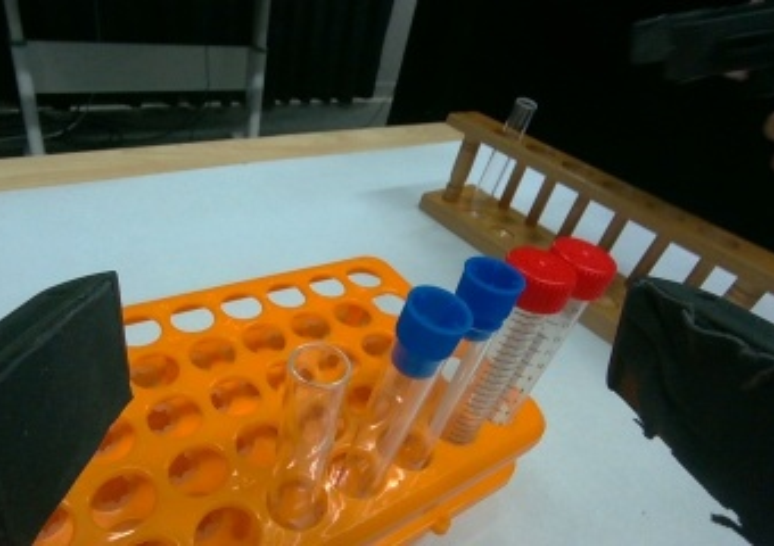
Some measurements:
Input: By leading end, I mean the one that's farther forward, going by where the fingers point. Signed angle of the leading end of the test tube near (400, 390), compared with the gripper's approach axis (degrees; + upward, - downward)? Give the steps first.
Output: Ends: lower (351, 497); upper (445, 290)
Axis, upper to lower (right, down, forward): x=-0.26, y=0.77, z=0.58
Fingers: x=-0.13, y=-0.30, z=0.95
Result: -69
